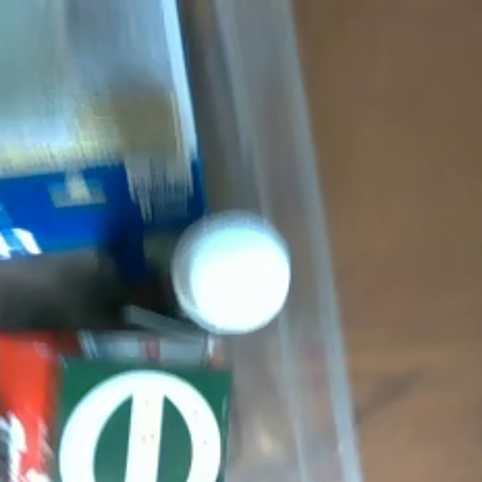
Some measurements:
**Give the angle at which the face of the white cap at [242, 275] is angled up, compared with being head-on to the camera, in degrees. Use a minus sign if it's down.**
1

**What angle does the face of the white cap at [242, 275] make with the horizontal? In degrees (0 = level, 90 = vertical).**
3 deg.

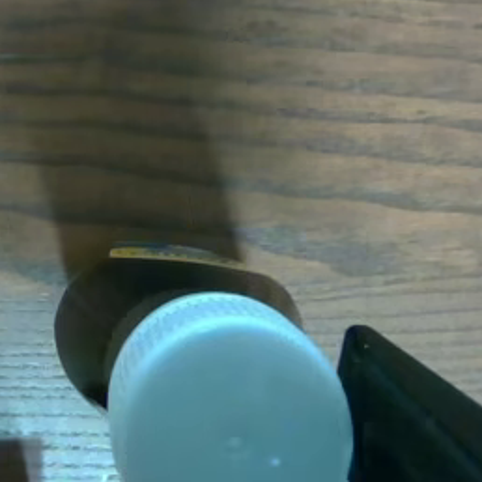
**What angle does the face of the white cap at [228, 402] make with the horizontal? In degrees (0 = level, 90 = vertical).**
3 deg.

